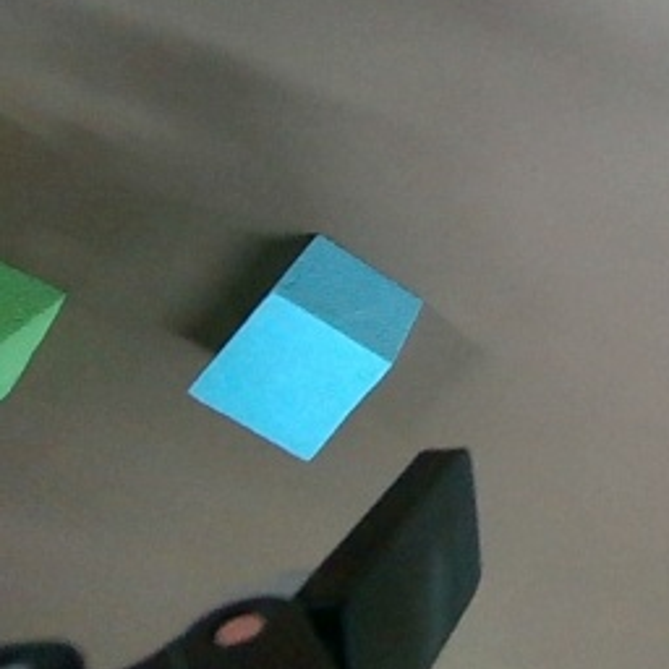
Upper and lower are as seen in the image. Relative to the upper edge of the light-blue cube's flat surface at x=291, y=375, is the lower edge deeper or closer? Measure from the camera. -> deeper
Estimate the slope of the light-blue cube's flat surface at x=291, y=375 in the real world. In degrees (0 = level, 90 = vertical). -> 1°
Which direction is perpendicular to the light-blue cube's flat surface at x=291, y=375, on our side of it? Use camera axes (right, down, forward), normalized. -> (-0.26, 0.45, -0.85)
